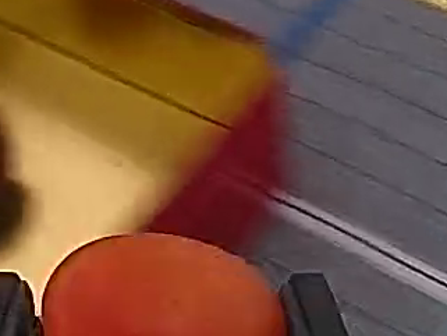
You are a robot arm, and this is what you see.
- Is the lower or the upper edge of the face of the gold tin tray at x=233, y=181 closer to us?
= Upper.
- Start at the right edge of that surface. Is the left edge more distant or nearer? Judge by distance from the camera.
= Nearer.
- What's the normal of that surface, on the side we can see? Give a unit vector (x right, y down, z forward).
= (0.82, 0.37, -0.43)
